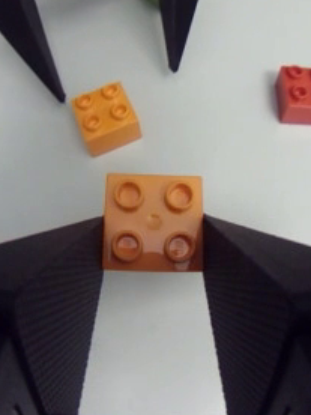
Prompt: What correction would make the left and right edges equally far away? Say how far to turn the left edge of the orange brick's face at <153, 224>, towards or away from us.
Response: turn it 2° away from us

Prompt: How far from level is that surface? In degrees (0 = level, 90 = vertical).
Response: 10°

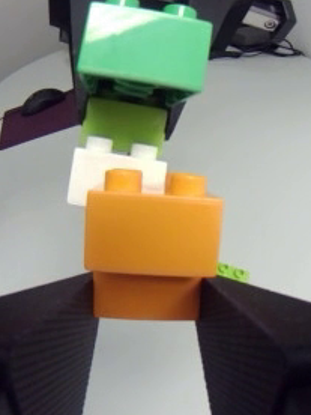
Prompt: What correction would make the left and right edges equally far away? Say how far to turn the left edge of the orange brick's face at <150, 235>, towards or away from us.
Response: turn it 3° away from us

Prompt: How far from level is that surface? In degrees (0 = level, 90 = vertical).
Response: 57°

